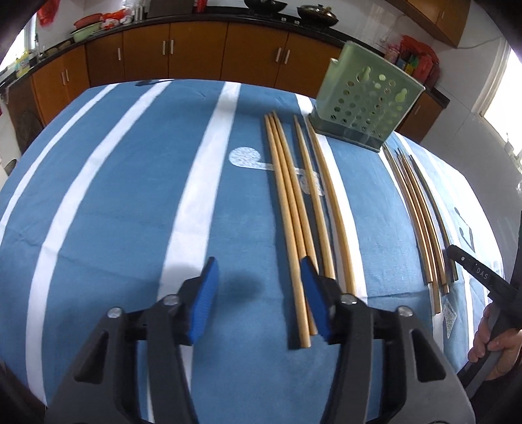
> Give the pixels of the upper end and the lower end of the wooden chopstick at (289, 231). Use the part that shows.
(266, 115) and (305, 347)
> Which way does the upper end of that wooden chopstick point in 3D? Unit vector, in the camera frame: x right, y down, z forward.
x=-0.08, y=-0.83, z=0.55
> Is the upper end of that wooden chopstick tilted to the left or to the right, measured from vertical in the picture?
Left
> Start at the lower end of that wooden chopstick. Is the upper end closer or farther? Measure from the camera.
Farther
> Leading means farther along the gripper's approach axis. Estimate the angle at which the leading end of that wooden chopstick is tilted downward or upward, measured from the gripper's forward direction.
41° up
